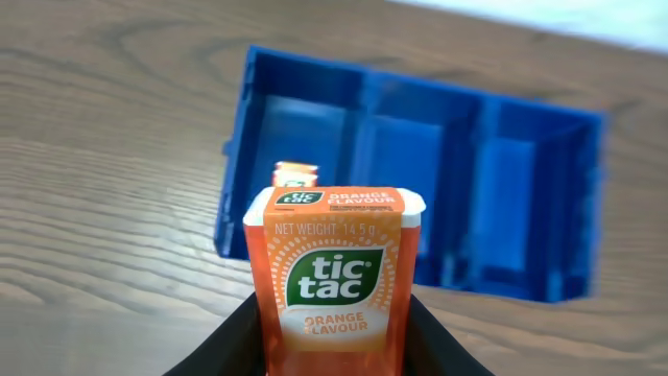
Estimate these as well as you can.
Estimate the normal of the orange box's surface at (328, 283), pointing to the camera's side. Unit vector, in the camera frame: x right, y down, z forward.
[0.01, 0.33, -0.94]
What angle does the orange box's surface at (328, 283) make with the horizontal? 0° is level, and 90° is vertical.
27 degrees
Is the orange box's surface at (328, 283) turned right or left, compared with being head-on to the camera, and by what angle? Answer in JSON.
{"direction": "none", "degrees": 0}
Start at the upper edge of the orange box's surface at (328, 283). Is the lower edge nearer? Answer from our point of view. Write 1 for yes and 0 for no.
0
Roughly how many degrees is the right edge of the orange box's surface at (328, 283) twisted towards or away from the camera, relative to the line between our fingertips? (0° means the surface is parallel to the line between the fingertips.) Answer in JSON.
{"direction": "away", "degrees": 3}
